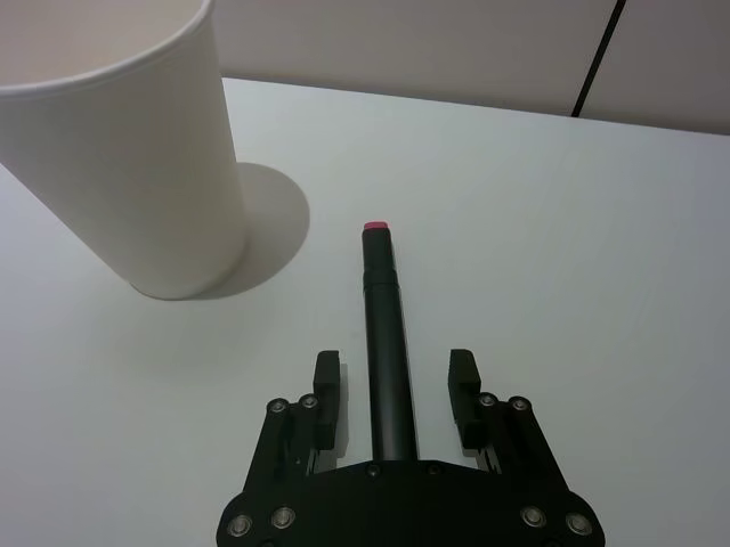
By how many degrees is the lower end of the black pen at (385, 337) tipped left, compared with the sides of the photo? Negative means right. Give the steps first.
Ends: lower (397, 461); upper (375, 222)
Result: -5
